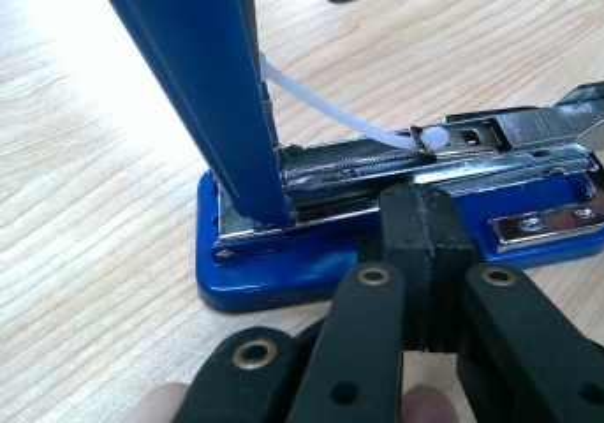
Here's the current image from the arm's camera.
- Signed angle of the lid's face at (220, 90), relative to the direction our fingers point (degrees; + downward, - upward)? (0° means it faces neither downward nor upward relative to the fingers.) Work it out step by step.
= Normal (right, down, forward): [0.14, 0.82, -0.55]
Fingers: [0.17, -0.30, 0.94]
Result: 40
